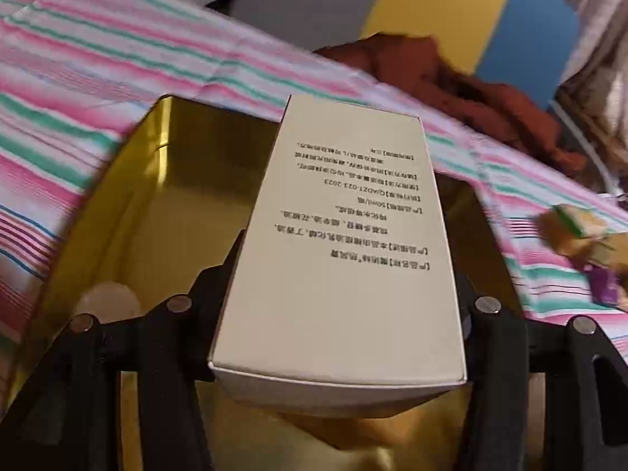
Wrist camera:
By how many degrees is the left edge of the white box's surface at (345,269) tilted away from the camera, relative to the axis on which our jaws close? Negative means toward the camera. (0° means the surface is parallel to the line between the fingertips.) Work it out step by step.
Normal (right, down, forward): x=0.08, y=-0.53, z=-0.84
Line between the fingertips: x=1.00, y=0.01, z=-0.04
Result: -6
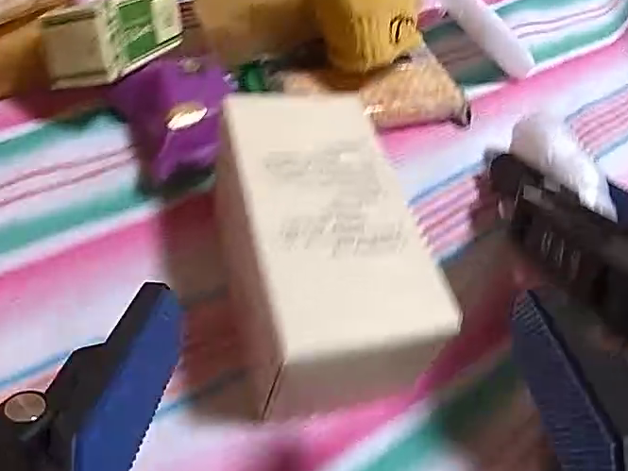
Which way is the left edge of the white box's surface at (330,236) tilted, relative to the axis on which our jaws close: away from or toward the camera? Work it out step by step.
Normal (right, down, forward): x=0.20, y=-0.58, z=-0.79
Line between the fingertips: x=1.00, y=0.01, z=-0.04
Result: toward
